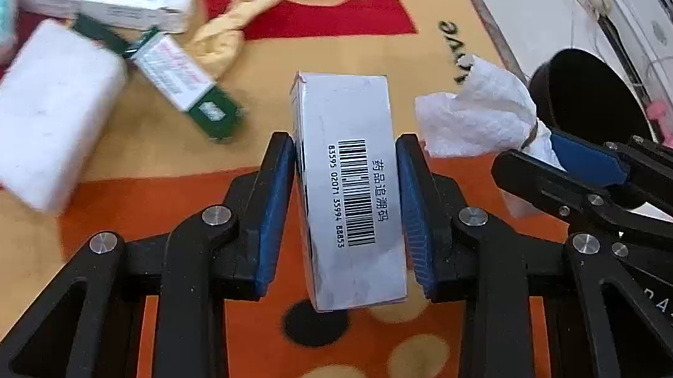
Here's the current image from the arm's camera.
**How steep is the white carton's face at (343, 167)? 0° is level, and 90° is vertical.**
15°

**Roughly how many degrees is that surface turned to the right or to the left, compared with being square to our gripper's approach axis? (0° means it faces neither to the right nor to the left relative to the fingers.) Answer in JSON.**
{"direction": "right", "degrees": 16}

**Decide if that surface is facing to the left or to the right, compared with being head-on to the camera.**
right

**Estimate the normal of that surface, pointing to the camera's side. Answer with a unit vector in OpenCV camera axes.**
x=0.22, y=0.00, z=-0.98

